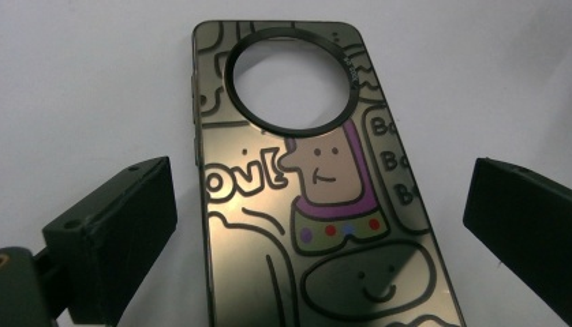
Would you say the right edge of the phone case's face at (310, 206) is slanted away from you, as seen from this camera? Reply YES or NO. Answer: YES
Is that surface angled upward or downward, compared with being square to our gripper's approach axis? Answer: up
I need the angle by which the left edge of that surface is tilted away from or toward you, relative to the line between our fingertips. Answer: toward by 9 degrees
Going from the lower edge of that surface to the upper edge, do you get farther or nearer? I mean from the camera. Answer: farther
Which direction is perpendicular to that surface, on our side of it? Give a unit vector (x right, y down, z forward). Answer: x=0.15, y=-0.41, z=-0.90
